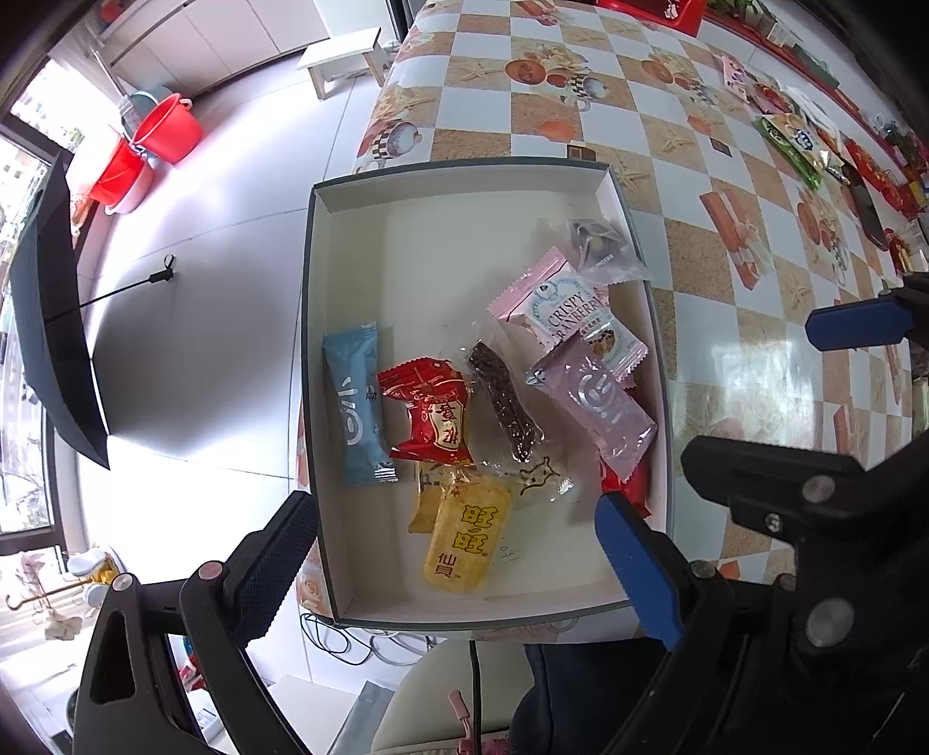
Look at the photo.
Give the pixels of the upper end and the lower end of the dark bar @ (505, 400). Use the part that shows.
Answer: (474, 343) and (535, 458)
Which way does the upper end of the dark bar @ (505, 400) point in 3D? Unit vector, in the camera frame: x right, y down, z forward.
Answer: [-0.45, -0.87, 0.20]
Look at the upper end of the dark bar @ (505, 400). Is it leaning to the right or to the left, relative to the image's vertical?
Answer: to the left
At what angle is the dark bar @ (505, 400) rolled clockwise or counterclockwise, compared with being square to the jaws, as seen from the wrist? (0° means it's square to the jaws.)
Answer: 29 degrees counterclockwise
